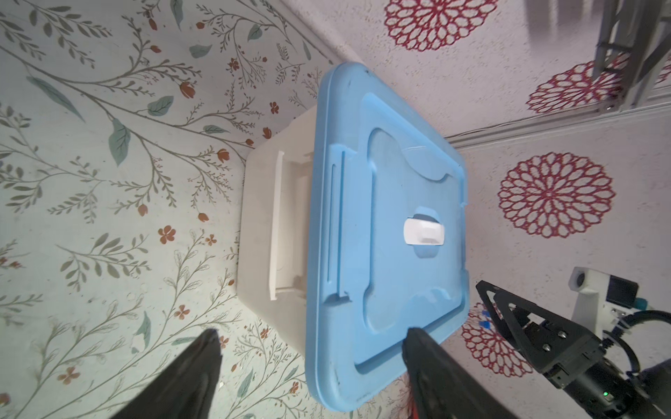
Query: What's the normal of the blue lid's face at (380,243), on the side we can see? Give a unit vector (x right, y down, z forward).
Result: (0.75, -0.03, -0.66)
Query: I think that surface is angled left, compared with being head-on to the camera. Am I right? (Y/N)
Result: N
